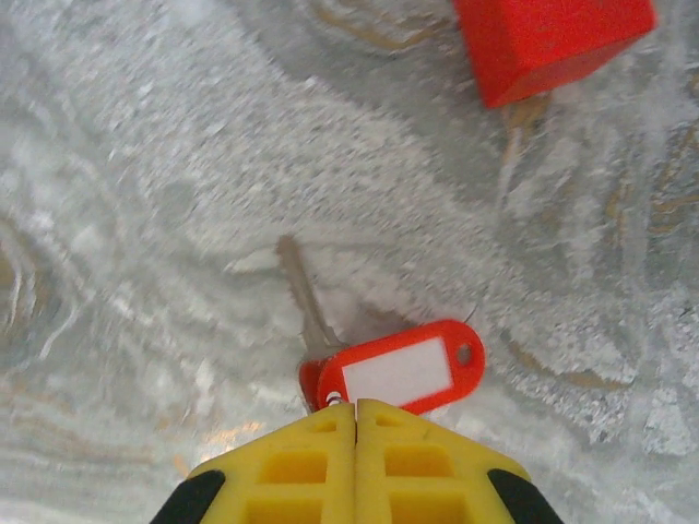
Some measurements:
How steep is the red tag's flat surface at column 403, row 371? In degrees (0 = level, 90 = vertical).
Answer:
16°
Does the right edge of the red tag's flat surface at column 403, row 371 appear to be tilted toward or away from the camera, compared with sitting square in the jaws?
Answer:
away from the camera
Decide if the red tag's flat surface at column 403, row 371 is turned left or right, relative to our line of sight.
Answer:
right
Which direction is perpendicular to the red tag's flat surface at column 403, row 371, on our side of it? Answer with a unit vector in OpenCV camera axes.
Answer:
(0.20, -0.09, -0.98)
